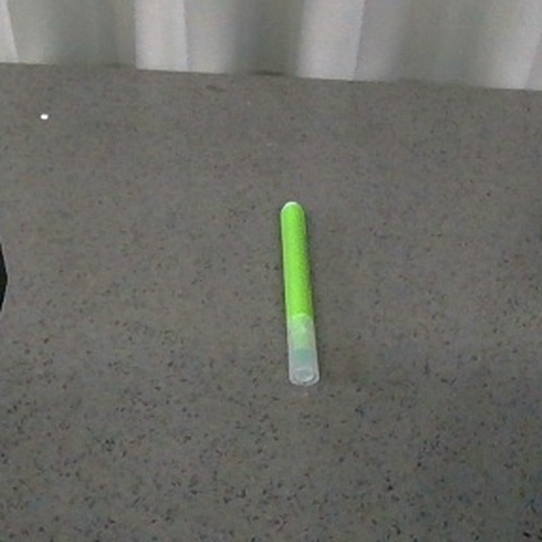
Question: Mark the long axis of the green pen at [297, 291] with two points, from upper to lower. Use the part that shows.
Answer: [292, 202] and [303, 384]

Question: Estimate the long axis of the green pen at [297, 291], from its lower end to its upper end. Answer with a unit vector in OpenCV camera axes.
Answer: x=-0.01, y=-0.71, z=0.70

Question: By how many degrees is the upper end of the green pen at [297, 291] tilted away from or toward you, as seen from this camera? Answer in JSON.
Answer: {"direction": "away", "degrees": 44}

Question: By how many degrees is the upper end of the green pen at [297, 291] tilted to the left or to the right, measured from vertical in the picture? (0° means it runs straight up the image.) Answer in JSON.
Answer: {"direction": "left", "degrees": 3}

